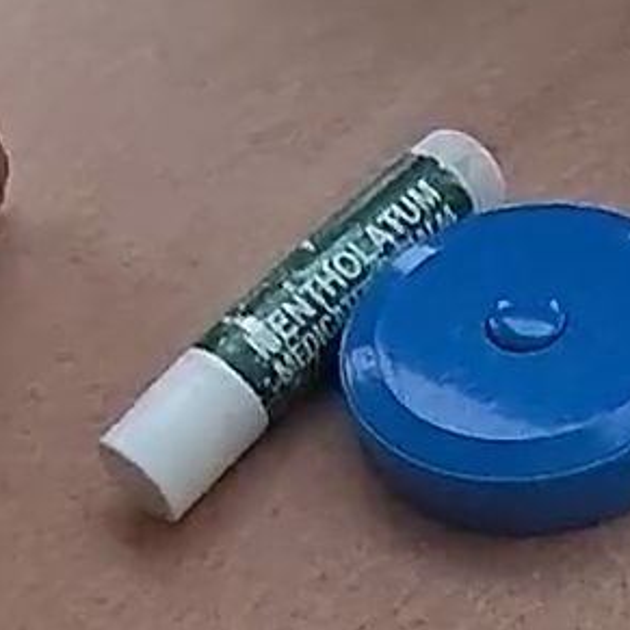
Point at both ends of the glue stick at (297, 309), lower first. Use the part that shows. (132, 494) and (472, 134)
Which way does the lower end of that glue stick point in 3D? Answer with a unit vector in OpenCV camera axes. x=-0.62, y=0.68, z=-0.39
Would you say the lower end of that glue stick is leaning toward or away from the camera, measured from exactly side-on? toward
